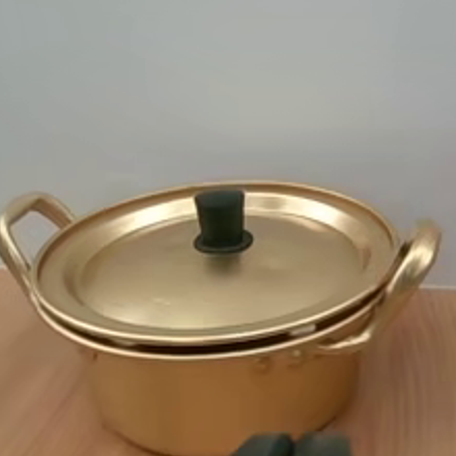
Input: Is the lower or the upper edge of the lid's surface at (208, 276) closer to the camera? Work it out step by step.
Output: Normal (right, down, forward): (-0.11, -0.89, -0.44)
Result: lower
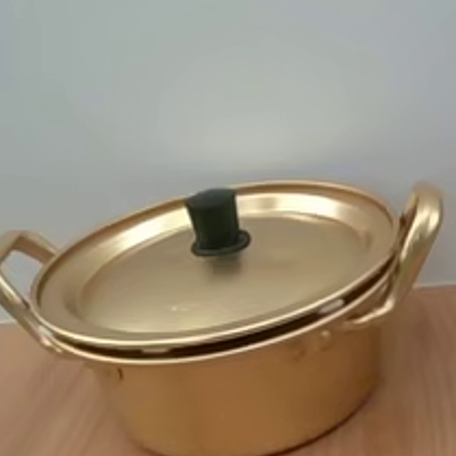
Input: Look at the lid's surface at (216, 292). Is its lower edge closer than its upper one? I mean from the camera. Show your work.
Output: Normal (right, down, forward): (-0.24, -0.89, -0.39)
Result: yes
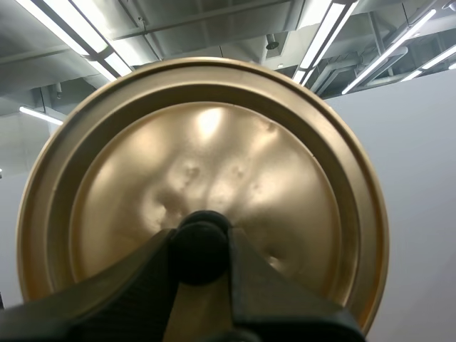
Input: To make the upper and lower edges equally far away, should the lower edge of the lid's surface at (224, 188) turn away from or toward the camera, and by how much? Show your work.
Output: Normal (right, down, forward): (-0.02, -0.11, -0.99)
Result: turn it 3° away from the camera
